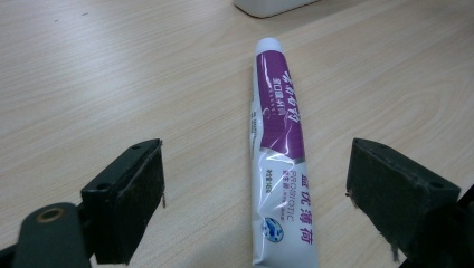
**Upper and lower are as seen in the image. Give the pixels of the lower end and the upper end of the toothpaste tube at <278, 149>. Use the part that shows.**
<286, 267> and <269, 37>

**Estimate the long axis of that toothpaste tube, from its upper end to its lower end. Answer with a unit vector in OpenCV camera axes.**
[-0.04, 0.80, -0.60]

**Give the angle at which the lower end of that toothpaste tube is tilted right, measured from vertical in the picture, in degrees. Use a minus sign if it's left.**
4

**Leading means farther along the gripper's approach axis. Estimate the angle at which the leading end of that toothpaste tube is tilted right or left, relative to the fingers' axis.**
right by 3 degrees

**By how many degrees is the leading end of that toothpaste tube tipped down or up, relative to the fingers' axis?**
up by 36 degrees

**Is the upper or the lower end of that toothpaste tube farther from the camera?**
the upper end

